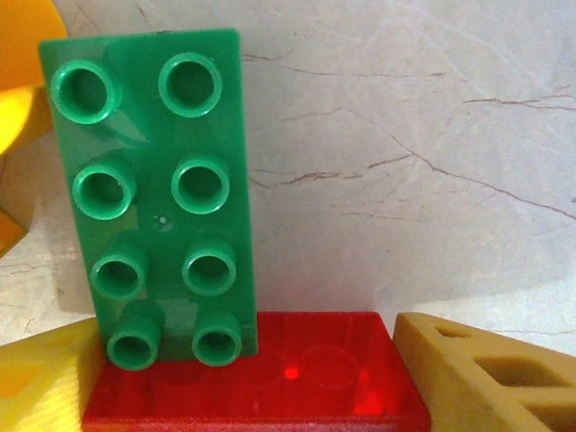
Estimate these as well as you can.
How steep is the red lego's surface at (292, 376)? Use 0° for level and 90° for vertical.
87 deg.

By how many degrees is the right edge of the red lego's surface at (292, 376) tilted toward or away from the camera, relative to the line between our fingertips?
3 deg away.

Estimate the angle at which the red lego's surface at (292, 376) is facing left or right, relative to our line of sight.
7 deg right.

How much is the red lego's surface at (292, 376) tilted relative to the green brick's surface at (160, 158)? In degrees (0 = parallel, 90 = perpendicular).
87 deg.

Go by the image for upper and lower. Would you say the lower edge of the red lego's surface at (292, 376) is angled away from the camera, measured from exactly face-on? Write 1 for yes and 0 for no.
0

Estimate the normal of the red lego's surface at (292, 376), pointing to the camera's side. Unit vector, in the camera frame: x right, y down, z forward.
[0.06, -0.93, -0.36]

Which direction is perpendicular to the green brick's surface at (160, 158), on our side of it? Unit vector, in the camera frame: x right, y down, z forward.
[0.15, 0.42, -0.90]

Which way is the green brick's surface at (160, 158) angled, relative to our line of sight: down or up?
Down.

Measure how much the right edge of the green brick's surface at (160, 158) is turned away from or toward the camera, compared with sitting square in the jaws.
4 deg away.

